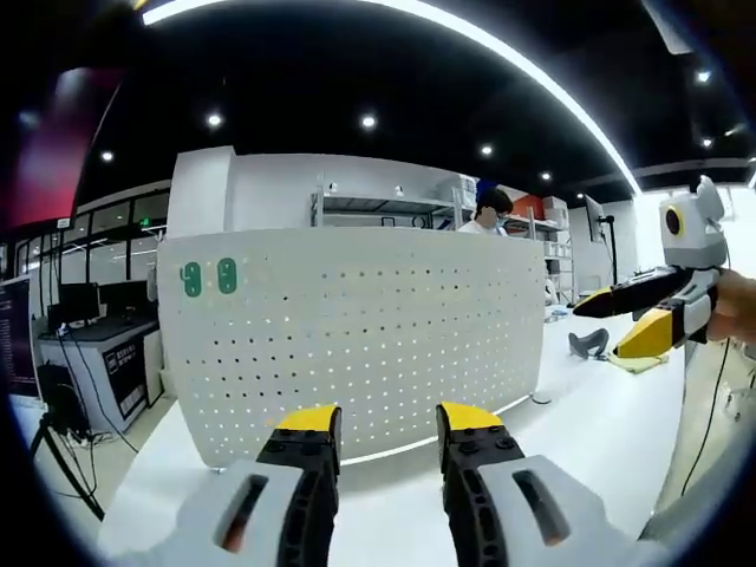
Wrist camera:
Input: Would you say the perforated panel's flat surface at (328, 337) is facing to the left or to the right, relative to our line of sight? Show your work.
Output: Normal (right, down, forward): x=0.33, y=0.02, z=-0.94
Result: right
